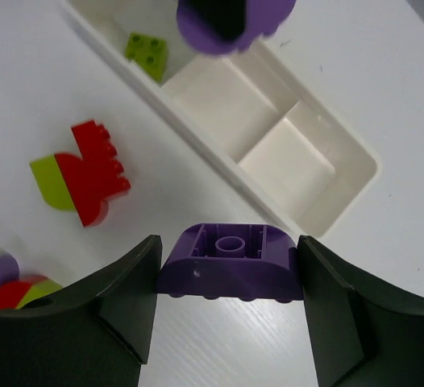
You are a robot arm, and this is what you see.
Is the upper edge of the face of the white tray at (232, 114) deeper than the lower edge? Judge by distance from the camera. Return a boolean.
True

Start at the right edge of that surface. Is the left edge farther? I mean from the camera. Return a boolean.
False

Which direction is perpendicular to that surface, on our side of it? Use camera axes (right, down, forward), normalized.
(0.09, -0.08, -0.99)

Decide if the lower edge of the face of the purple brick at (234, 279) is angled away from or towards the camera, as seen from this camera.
Away from the camera

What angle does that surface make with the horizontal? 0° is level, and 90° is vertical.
23°

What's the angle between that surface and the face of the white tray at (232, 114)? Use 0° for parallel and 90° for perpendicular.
22°

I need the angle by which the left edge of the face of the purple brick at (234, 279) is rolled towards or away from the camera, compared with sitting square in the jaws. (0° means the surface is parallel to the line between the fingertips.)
Away from the camera by 3°

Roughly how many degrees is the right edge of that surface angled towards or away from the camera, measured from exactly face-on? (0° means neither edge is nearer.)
Towards the camera by 4°

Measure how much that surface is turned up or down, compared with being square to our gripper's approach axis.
Up by 34°

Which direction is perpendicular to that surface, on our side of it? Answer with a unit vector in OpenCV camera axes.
(-0.13, 0.25, -0.96)

